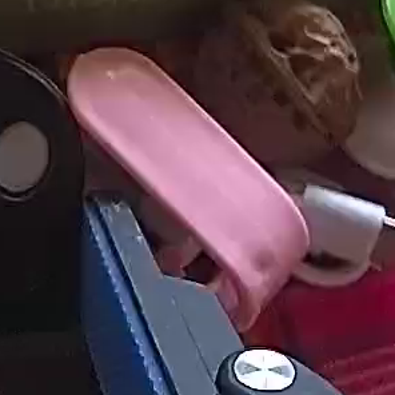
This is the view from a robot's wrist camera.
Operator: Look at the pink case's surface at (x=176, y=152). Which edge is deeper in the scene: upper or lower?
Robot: Upper.
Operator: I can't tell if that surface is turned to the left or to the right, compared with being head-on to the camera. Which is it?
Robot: Right.
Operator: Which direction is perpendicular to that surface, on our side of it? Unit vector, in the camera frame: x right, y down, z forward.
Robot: (0.40, -0.40, -0.82)
